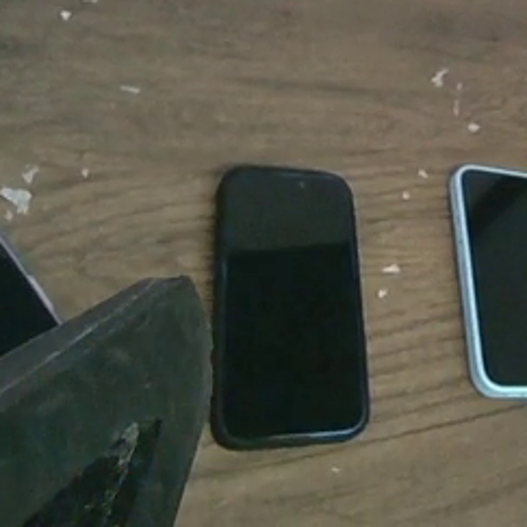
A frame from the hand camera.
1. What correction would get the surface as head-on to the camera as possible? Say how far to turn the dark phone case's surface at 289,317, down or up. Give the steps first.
Normal (right, down, forward): (0.28, -0.43, -0.86)
Result: turn it down by 24 degrees
